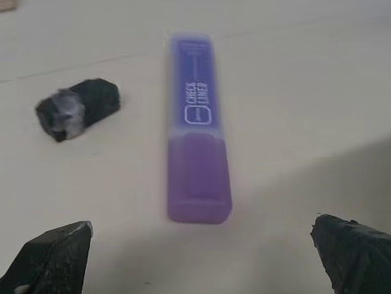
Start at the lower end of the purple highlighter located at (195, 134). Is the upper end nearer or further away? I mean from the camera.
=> further away
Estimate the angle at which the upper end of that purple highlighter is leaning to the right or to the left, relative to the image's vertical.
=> 4° left
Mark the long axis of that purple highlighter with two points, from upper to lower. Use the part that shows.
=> (189, 34) and (202, 224)
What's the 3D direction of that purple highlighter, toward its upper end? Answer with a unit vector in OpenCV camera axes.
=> [-0.05, -0.76, 0.65]
